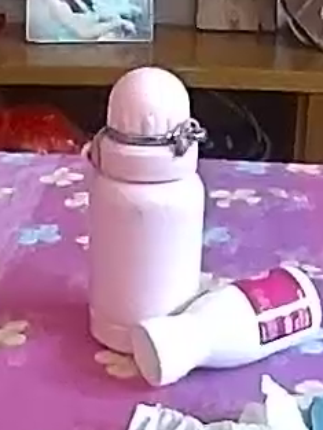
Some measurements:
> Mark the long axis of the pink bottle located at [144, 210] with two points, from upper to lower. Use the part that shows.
[157, 67] and [132, 352]
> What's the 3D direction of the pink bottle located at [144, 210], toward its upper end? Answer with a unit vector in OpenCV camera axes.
[0.09, -0.96, -0.27]
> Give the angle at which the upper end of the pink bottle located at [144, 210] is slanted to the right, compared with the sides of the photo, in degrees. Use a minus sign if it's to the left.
5
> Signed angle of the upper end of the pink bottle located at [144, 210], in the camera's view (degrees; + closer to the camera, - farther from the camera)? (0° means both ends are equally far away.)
16
